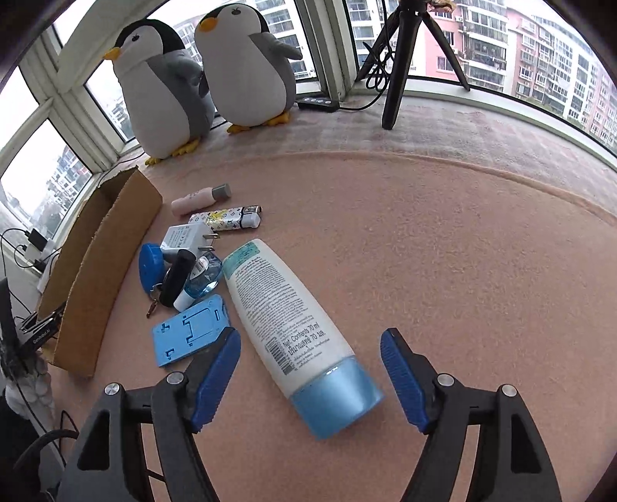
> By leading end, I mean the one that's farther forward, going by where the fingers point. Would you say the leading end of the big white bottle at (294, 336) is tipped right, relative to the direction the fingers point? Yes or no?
No
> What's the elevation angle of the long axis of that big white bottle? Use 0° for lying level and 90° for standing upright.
1°
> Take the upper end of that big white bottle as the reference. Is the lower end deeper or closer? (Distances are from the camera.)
Closer
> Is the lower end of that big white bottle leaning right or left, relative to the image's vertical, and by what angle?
32° right
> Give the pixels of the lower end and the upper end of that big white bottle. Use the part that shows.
(352, 422) and (241, 246)
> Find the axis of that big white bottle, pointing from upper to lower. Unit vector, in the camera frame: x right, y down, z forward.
(0.52, 0.64, -0.57)
